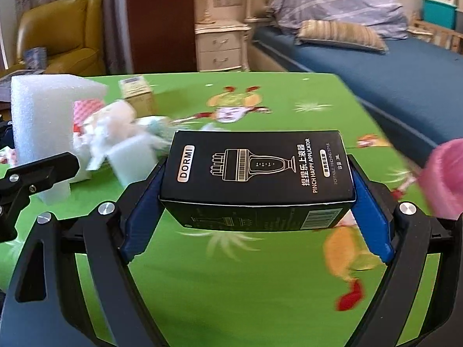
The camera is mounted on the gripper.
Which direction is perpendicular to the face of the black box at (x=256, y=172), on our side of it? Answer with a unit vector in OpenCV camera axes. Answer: [-0.09, -0.46, -0.88]
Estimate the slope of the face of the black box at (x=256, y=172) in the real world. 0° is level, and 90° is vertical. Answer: 19 degrees
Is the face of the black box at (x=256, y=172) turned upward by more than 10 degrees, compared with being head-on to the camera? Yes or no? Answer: yes
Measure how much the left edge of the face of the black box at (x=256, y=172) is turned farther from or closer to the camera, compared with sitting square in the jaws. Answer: 1 degree farther
